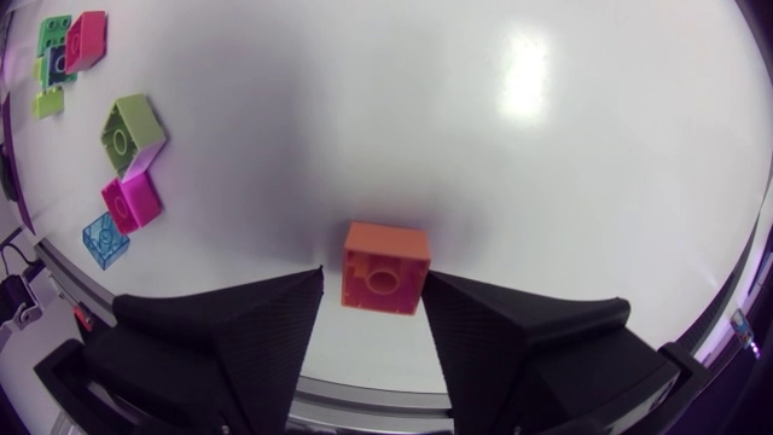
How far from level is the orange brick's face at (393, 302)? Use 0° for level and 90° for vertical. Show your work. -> Normal (right, down, forward): x=-0.02, y=0.40, z=-0.91
Up: x=-0.06, y=0.48, z=-0.88
Result: 5 degrees.
